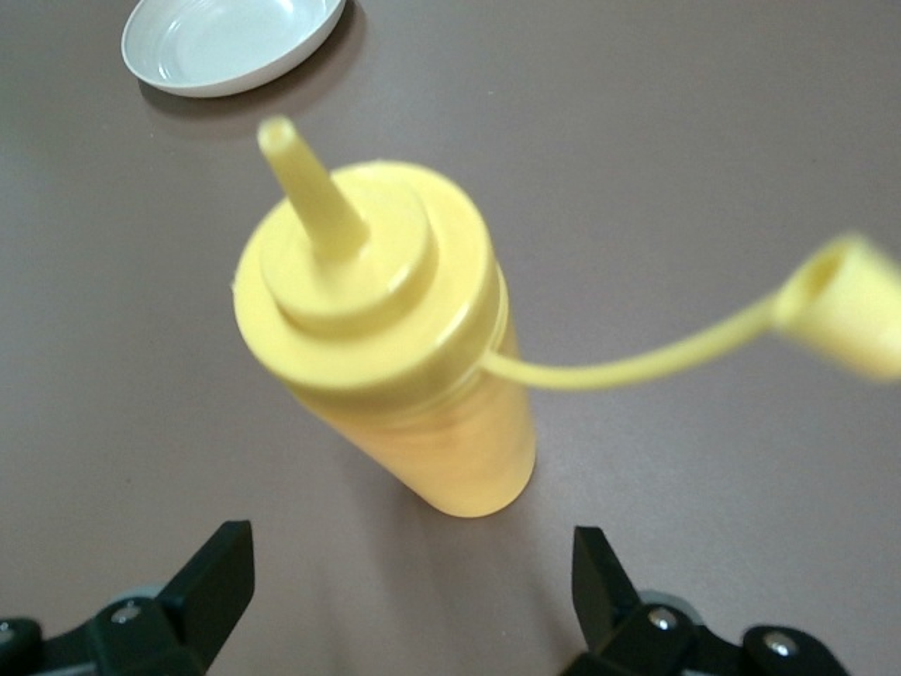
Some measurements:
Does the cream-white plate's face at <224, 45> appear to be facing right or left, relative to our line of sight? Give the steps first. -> Normal (right, down, forward): [-0.19, -0.46, -0.87]
Result: left
